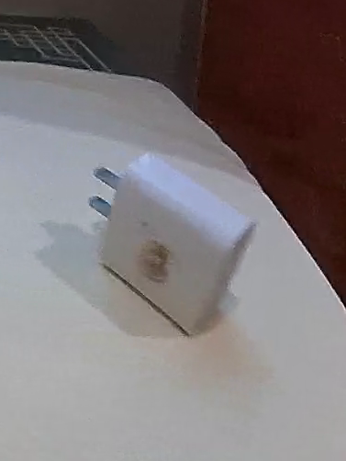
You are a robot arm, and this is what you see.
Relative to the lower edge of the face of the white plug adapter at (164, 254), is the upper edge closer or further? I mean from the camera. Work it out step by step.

Normal (right, down, forward): [-0.43, 0.37, -0.82]
Result: Closer.

